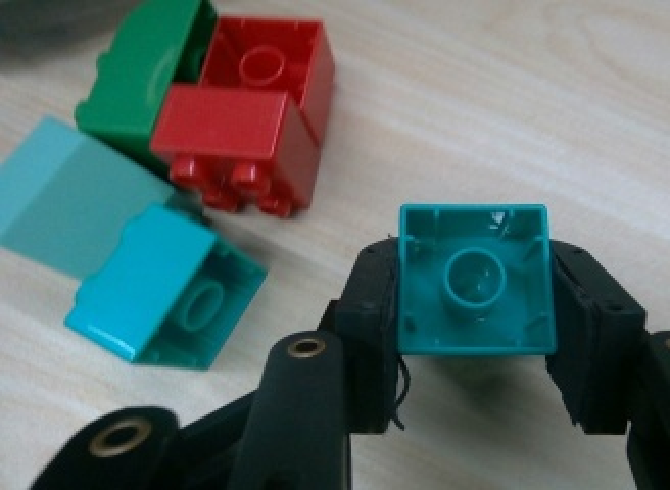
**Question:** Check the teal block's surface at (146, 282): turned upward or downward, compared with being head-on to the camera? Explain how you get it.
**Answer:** Normal (right, down, forward): (-0.22, -0.33, -0.92)
Result: Up.

